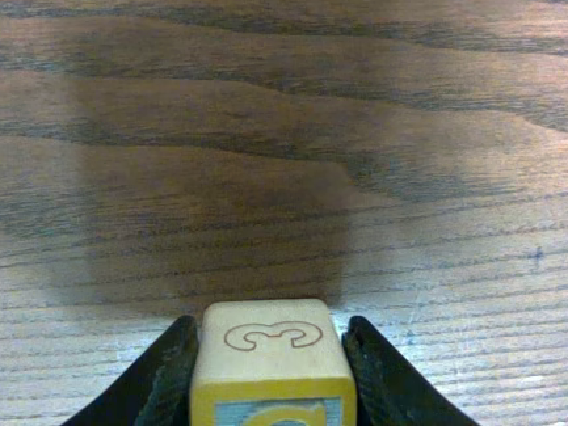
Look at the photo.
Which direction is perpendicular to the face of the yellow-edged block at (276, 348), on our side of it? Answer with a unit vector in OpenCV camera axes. [-0.01, -0.96, -0.29]
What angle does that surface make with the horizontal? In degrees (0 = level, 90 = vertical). 88 degrees.
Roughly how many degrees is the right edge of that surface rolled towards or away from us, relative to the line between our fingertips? 2 degrees towards.
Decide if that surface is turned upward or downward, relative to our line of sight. Up.
